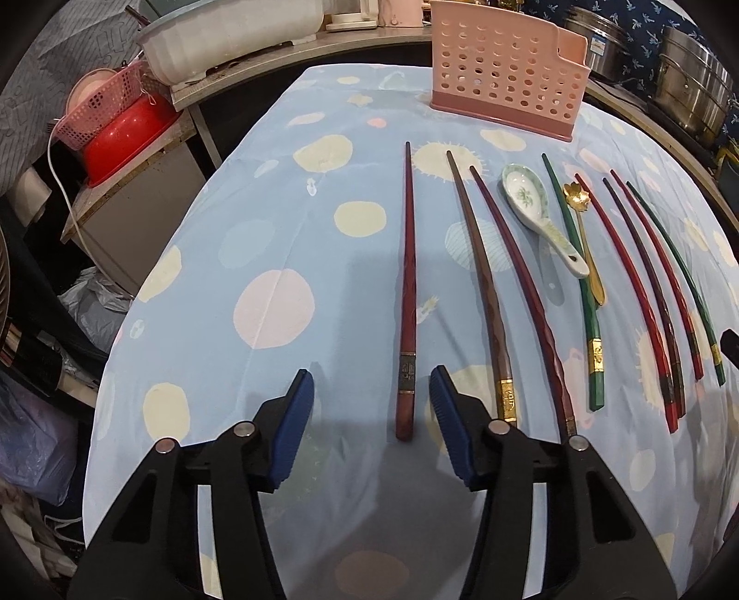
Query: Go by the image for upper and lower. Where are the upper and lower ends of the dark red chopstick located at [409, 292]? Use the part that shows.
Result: [407, 141] and [403, 442]
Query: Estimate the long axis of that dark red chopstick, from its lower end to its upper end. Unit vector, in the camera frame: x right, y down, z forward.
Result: x=0.08, y=-0.86, z=0.51
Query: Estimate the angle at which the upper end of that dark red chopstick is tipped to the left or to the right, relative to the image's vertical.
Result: 1 deg to the right.
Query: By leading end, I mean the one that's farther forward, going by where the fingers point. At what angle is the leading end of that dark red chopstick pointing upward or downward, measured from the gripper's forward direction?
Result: 44 deg upward.
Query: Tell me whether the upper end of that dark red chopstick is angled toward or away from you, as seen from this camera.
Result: Away from me.
